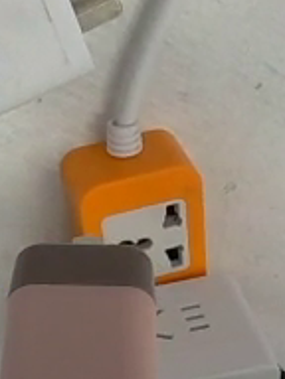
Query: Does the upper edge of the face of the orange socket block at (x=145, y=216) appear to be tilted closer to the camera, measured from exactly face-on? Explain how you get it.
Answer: Normal (right, down, forward): x=0.27, y=0.46, z=-0.84
Result: Yes.
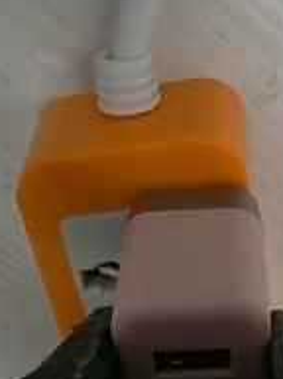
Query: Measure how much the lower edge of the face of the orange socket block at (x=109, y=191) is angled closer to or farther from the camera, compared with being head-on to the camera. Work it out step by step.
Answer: Normal (right, down, forward): x=-0.06, y=0.48, z=-0.88
Result: 29° farther from the camera.
